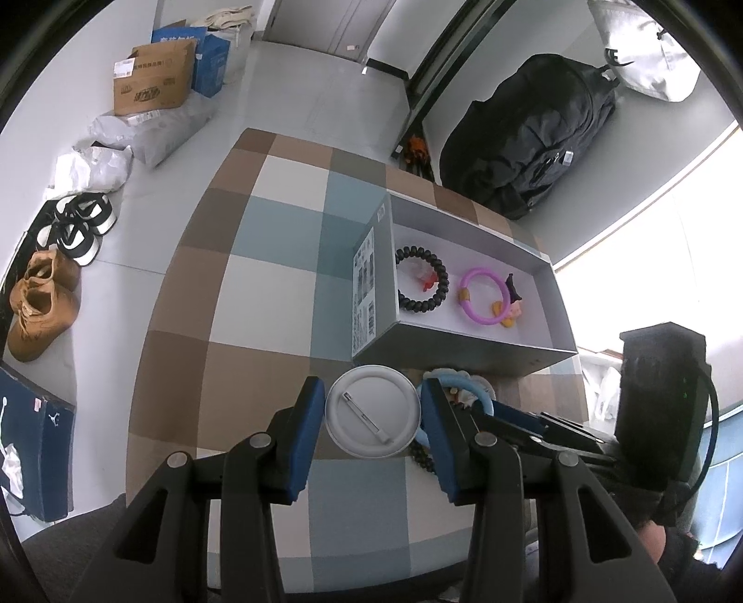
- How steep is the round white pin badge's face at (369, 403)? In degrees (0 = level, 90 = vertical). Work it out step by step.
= Normal (right, down, forward): x=0.06, y=-0.46, z=-0.88
Up: x=0.40, y=-0.45, z=-0.80
Result: 20 degrees
